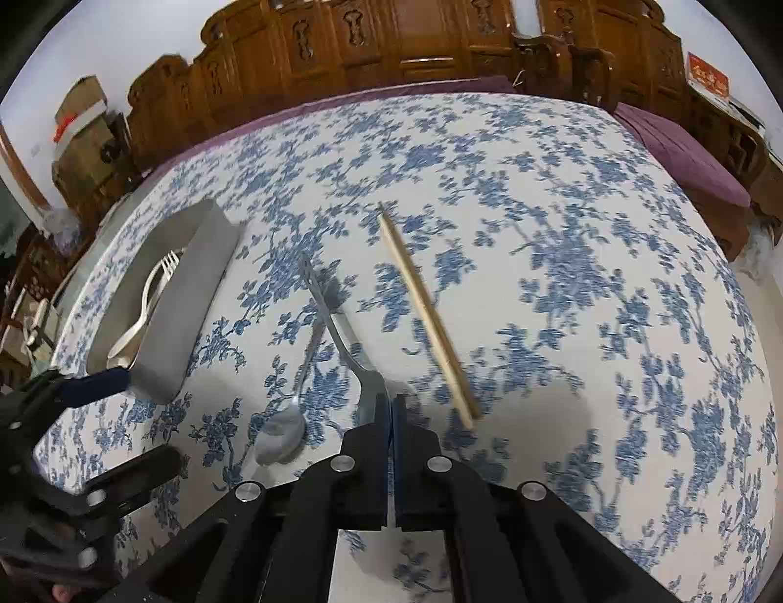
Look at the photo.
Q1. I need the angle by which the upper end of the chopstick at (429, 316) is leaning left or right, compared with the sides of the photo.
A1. 24 degrees left.

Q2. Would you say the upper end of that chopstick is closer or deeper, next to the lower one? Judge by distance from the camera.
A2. Deeper.

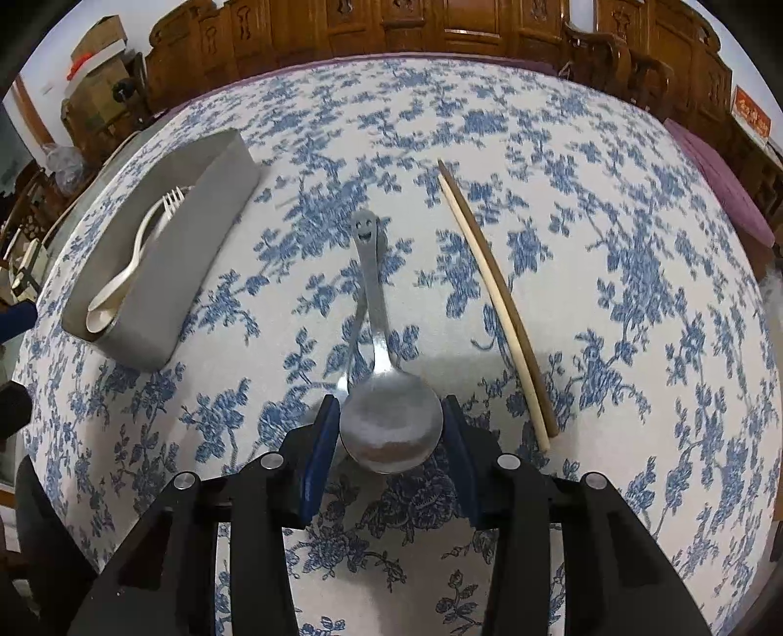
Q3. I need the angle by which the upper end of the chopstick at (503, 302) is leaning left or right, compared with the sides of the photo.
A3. 22 degrees left.

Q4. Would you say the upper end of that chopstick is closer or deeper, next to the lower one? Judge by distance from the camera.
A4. Deeper.

